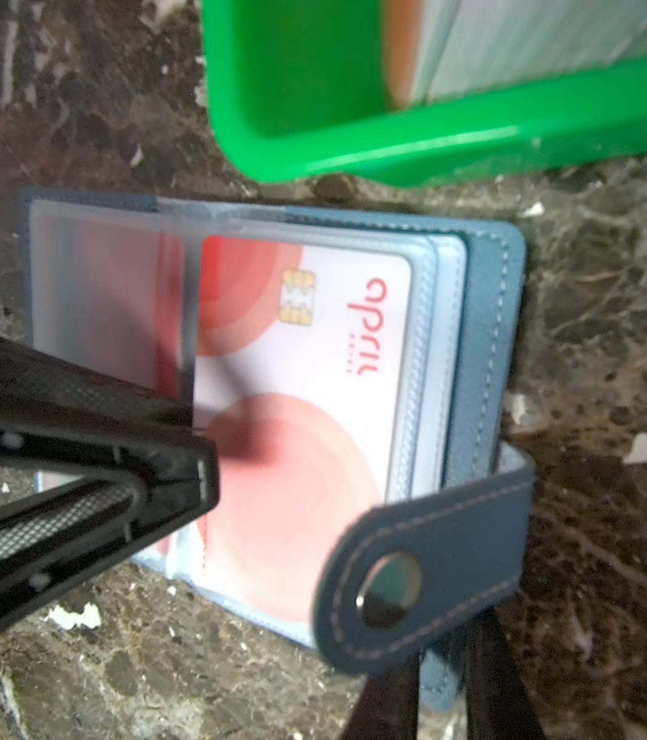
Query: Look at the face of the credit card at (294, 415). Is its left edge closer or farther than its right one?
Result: farther
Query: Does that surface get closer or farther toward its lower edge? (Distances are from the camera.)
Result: farther
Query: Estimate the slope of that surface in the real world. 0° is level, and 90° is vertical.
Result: 0 degrees
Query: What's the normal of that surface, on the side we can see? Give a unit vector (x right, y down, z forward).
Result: [-0.58, 0.09, -0.81]
